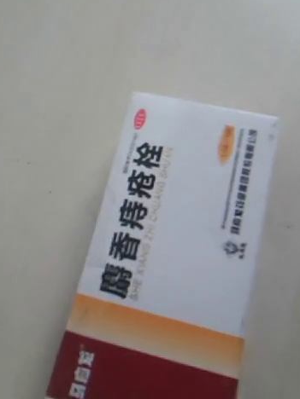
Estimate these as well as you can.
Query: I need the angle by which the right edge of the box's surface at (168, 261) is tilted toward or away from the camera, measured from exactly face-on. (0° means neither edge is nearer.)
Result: toward by 3 deg
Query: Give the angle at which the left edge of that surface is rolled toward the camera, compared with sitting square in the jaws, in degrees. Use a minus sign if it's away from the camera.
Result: -5
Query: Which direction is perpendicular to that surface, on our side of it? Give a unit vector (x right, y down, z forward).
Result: [-0.10, -0.21, -0.97]
